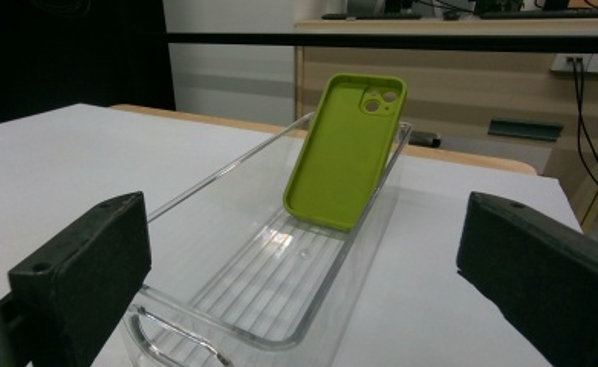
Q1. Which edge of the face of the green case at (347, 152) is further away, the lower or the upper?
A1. upper

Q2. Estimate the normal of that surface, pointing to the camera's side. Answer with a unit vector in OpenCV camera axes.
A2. [-0.22, -0.43, -0.88]

